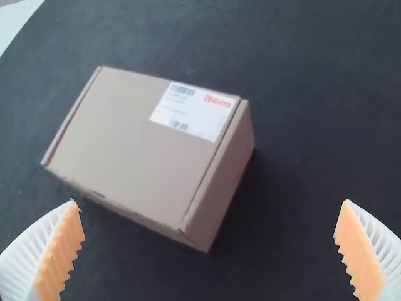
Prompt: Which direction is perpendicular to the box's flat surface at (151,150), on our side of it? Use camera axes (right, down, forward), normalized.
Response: (-0.22, -0.46, -0.86)

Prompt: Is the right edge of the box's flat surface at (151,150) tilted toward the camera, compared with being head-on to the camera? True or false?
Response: true

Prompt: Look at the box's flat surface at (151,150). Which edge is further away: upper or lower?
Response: upper

